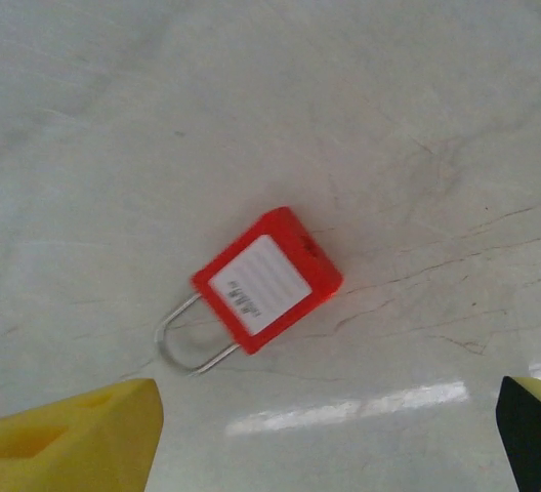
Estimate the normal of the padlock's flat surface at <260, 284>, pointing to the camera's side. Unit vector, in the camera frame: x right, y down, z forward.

x=-0.34, y=0.19, z=-0.92

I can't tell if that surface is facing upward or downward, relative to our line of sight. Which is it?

Downward

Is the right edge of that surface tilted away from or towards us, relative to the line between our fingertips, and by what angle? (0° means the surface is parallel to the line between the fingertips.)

12 deg towards us

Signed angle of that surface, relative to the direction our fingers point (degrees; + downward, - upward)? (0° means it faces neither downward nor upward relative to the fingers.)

-15

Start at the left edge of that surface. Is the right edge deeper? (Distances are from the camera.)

No

